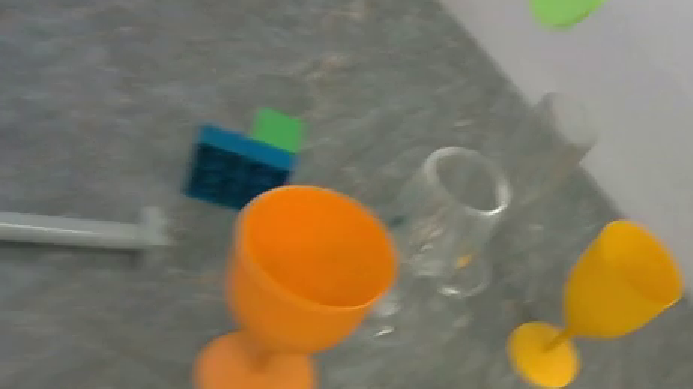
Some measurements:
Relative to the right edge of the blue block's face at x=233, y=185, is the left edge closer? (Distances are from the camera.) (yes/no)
No

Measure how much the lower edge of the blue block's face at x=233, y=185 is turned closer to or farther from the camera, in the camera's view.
Farther by 45°

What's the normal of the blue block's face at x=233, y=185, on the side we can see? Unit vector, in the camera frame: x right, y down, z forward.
(-0.17, 0.69, -0.70)

